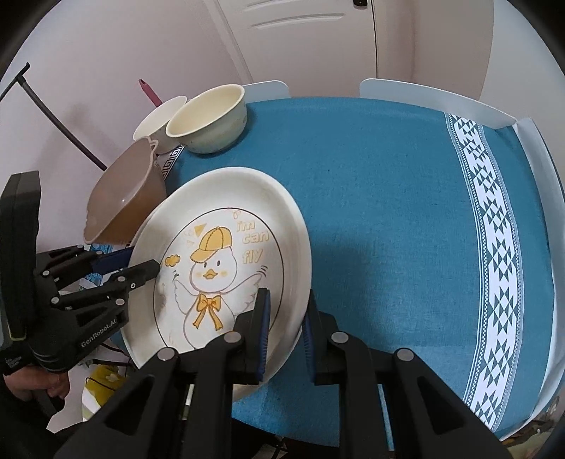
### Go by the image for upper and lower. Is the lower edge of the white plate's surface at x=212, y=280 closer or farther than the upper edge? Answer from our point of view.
Closer

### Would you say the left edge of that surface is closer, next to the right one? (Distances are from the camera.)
No

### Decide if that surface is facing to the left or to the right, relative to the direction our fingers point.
Left

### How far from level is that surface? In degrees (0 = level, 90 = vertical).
8°

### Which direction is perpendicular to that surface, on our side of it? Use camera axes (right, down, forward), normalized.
(-0.35, -0.42, -0.84)

